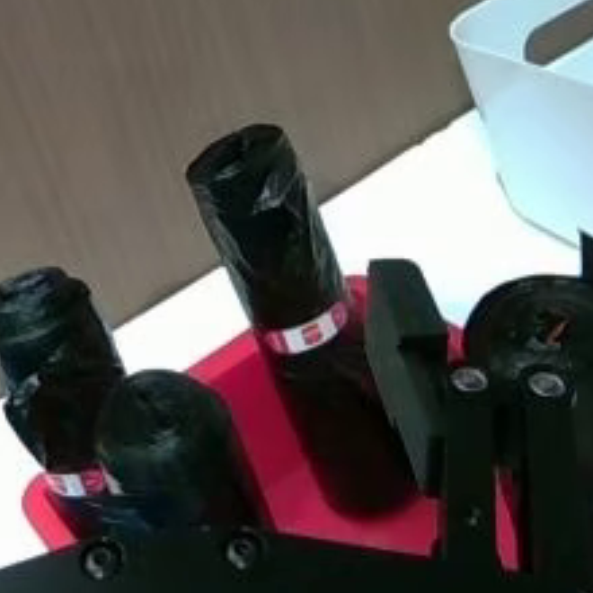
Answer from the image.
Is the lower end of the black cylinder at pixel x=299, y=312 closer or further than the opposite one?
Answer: Further.
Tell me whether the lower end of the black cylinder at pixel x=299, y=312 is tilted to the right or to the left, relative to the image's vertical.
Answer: To the right.
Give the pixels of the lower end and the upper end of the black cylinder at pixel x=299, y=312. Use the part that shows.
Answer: x=377, y=513 and x=230, y=133
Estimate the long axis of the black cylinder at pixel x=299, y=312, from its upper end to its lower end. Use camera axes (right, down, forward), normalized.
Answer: (0.31, 0.82, 0.48)
